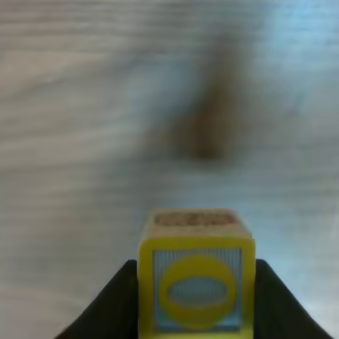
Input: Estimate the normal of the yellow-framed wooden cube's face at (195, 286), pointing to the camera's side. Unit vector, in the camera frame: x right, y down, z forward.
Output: [-0.04, 0.03, -1.00]
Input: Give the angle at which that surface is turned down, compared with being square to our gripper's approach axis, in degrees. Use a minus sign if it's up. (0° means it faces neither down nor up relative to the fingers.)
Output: -25
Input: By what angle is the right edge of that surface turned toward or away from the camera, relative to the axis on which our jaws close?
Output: Away by 2 deg.
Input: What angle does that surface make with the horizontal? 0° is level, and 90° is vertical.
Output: 18 deg.
